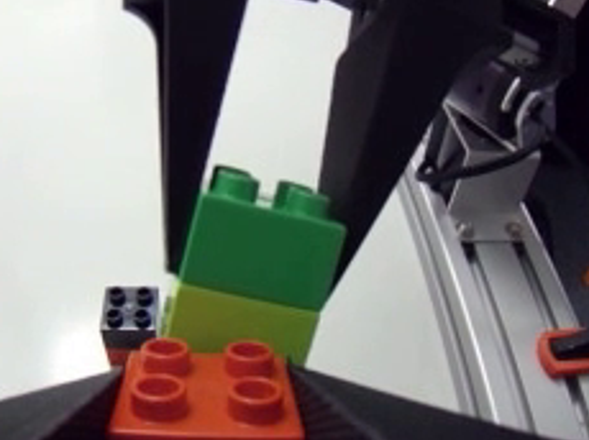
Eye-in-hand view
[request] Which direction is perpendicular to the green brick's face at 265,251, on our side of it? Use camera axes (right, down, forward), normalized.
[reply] x=0.18, y=0.18, z=-0.97
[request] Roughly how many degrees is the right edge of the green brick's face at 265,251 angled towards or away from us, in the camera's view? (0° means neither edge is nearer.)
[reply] away by 8°
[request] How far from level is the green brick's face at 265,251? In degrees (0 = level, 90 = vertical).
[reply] 55°
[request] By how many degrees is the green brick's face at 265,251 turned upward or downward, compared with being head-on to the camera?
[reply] down by 14°
